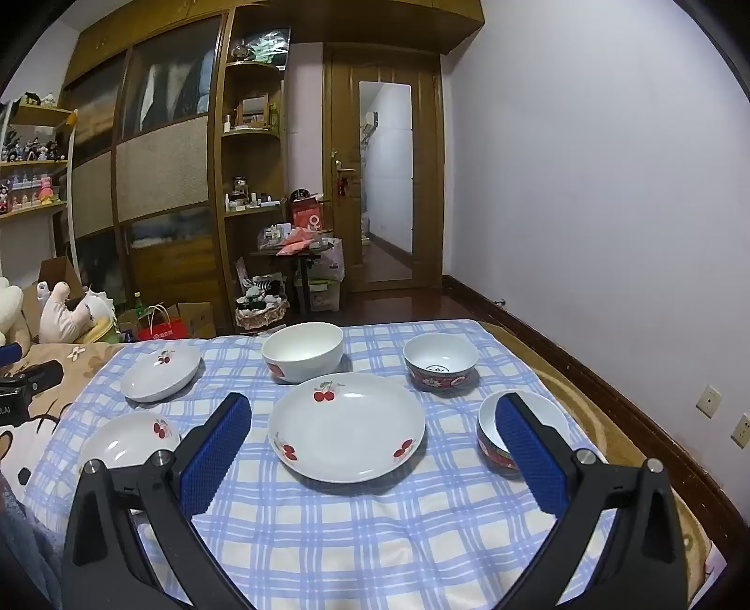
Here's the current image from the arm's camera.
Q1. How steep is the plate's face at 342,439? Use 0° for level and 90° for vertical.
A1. 2°

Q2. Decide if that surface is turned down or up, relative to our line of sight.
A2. up

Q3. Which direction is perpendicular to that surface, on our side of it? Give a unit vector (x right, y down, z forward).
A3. (0.00, -0.93, -0.37)

